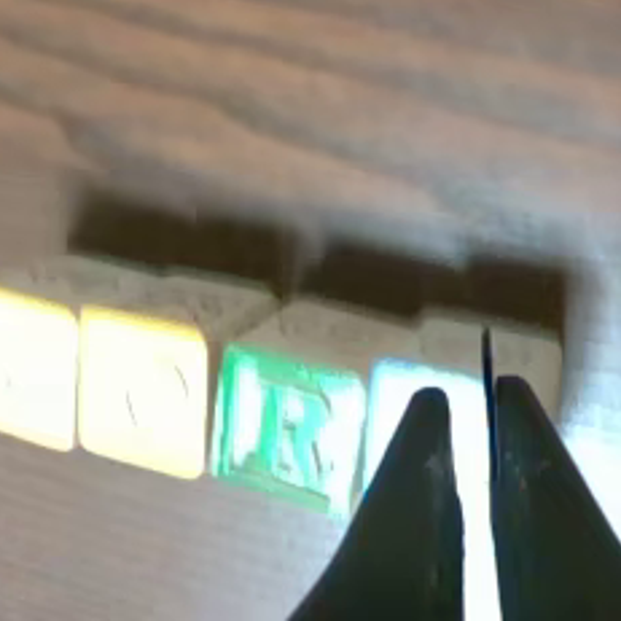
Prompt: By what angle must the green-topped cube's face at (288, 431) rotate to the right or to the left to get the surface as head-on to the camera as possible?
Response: Turn it right by 30 degrees

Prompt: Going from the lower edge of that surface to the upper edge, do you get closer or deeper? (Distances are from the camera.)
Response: Closer

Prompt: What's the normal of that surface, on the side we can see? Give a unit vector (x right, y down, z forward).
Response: (-0.44, 0.29, -0.85)

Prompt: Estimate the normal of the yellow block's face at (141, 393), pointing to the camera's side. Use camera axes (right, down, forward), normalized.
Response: (-0.44, 0.28, -0.85)

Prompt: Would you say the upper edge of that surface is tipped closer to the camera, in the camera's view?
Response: Yes

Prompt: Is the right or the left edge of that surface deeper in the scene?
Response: Left

